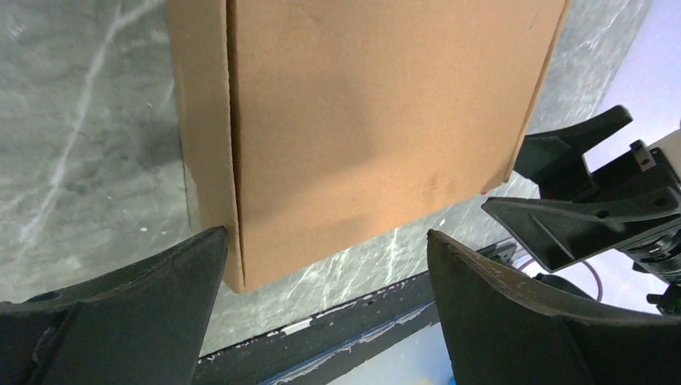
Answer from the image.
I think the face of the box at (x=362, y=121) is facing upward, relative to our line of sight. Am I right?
nope
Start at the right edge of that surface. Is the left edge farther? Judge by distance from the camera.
nope
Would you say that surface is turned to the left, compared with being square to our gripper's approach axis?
nope
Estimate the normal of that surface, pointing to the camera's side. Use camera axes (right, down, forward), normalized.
(0.62, 0.41, -0.67)
